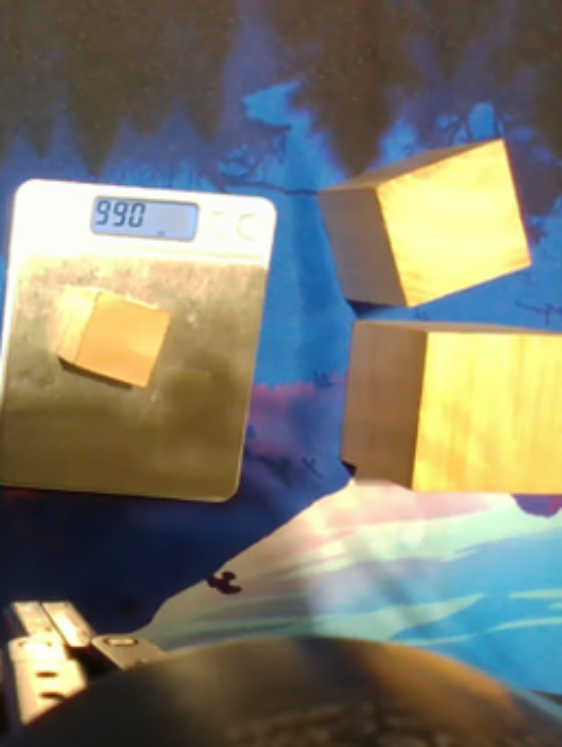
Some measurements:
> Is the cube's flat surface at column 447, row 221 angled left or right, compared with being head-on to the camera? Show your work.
Normal (right, down, forward): x=0.34, y=0.13, z=-0.93
Result: Right.
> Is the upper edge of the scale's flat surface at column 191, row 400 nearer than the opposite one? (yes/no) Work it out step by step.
Normal (right, down, forward): x=0.38, y=0.13, z=-0.91
Result: Yes.
